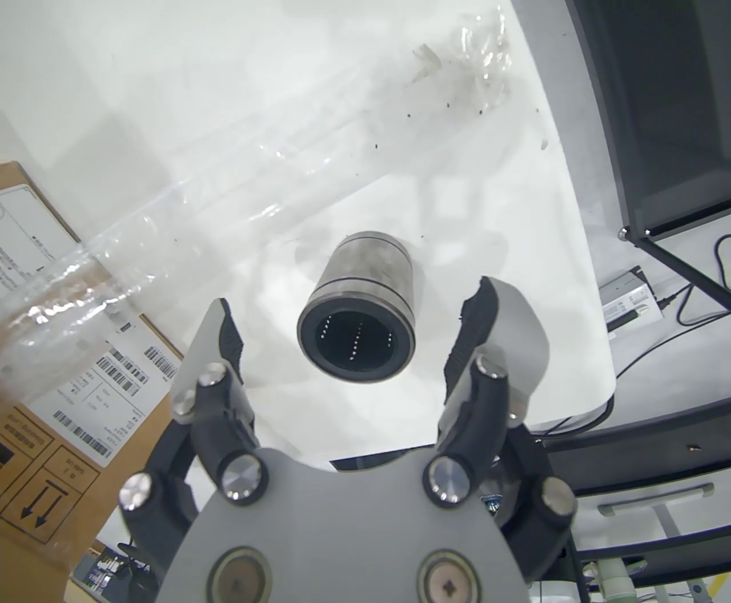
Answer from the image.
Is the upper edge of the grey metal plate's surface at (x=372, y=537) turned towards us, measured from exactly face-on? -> no
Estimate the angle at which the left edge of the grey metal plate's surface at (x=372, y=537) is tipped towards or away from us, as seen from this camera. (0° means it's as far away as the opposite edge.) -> towards by 5°
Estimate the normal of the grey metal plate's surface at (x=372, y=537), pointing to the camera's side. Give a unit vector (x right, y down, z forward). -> [0.07, -0.77, -0.63]
